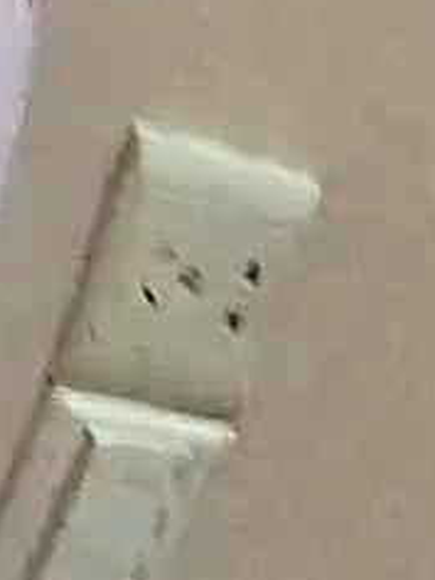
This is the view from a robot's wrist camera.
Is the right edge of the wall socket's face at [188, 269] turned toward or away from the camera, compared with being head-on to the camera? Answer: Away.
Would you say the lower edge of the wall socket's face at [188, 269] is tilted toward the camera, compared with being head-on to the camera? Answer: No.
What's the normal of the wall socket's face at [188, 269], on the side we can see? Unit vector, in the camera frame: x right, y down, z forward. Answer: [0.61, 0.38, -0.70]
